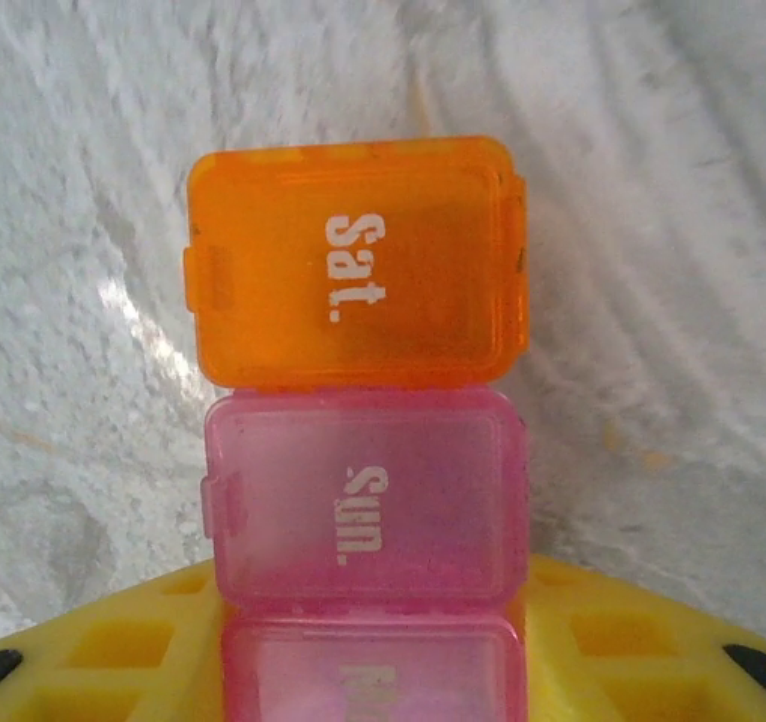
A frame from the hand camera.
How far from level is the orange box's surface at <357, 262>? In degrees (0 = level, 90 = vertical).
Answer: 2°
